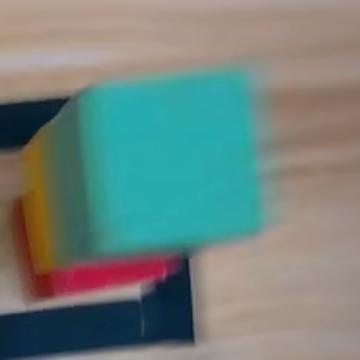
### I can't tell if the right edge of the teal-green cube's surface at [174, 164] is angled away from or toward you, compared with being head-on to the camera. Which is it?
away from me

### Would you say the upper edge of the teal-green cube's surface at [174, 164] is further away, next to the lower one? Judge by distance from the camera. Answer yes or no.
yes

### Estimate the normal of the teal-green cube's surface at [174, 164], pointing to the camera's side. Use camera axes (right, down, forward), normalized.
x=0.40, y=-0.18, z=-0.90

